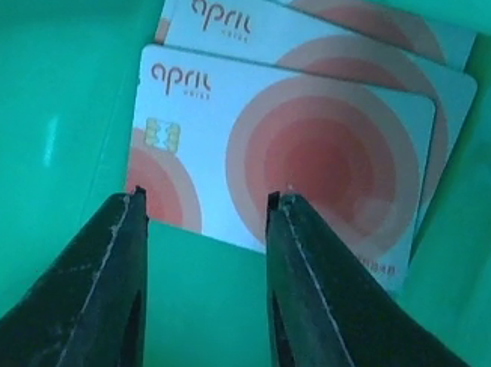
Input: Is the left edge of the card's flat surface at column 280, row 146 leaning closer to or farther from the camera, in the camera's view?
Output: Farther from the camera.
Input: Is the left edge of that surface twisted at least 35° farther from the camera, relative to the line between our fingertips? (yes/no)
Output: No.
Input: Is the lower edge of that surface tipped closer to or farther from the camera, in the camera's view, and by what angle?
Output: 15° farther from the camera.
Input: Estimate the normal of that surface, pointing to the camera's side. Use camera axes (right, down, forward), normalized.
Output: (-0.29, 0.30, -0.91)
